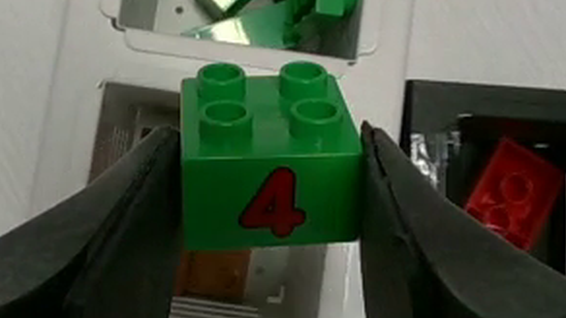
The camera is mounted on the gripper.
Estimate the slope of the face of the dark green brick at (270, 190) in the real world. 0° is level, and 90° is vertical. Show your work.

Normal (right, down, forward): x=0.12, y=0.50, z=-0.86
Up: x=0.08, y=-0.02, z=-1.00
Result: 31°.

